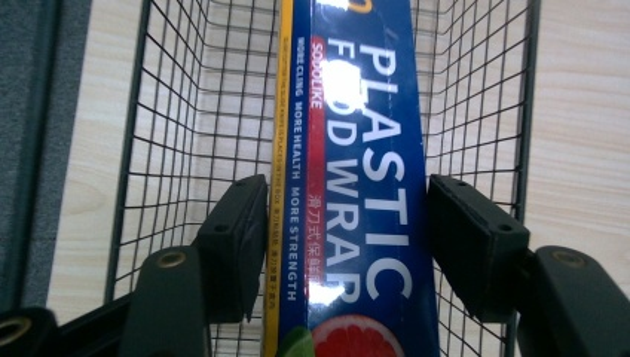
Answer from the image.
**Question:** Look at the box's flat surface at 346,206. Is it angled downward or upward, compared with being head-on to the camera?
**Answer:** up

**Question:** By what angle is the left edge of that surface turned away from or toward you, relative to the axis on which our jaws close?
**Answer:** 14° toward

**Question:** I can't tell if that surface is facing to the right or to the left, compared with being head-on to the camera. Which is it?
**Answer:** right

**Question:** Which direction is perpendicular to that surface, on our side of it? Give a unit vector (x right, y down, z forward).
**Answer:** (0.24, -0.26, -0.93)

